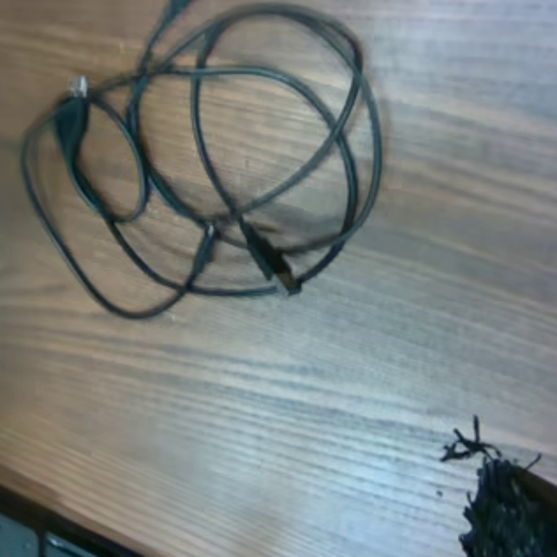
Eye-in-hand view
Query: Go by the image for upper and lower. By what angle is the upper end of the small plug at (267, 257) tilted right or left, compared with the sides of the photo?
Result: Left by 36 degrees.
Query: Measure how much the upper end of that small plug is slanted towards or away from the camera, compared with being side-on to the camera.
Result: Away from the camera by 24 degrees.
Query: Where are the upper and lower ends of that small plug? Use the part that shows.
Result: (240, 220) and (295, 294)
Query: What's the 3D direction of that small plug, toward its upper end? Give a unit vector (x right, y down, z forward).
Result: x=-0.55, y=-0.75, z=0.37
